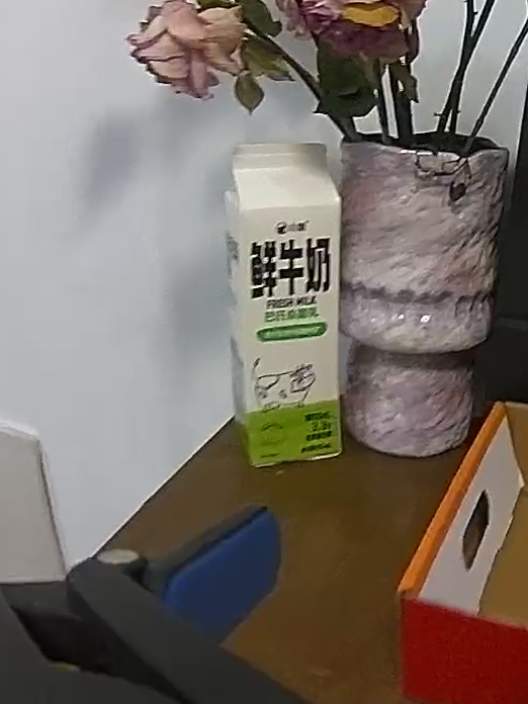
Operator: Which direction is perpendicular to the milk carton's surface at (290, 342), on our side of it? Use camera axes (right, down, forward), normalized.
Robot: [0.19, 0.35, -0.92]
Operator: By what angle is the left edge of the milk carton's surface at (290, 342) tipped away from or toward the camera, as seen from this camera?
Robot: toward by 14°
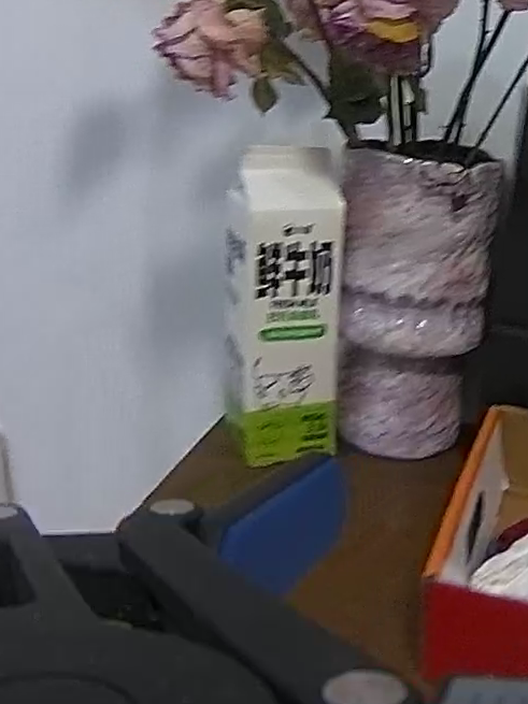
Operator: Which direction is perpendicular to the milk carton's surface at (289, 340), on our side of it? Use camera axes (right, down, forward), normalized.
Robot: [0.26, 0.35, -0.90]
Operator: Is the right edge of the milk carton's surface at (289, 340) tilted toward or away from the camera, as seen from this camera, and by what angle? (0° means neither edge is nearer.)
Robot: away by 18°
